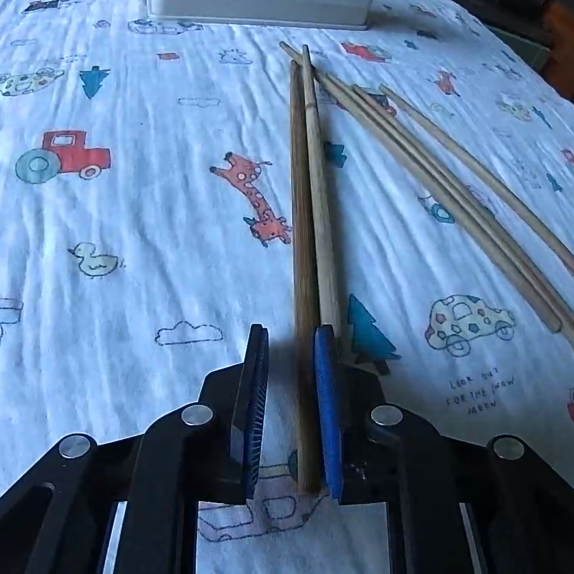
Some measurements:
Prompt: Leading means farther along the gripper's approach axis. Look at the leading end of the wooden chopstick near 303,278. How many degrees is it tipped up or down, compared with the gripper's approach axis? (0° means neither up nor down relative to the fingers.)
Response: 38° up

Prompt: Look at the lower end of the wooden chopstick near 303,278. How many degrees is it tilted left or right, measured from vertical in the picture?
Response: 2° right

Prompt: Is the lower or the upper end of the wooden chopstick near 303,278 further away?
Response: Upper

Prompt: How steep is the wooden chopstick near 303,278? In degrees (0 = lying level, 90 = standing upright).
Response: 1°

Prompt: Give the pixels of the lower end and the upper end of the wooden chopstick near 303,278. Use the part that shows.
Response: 310,493 and 295,61

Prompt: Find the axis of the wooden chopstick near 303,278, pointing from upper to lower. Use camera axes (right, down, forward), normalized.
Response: (0.01, 0.87, -0.49)

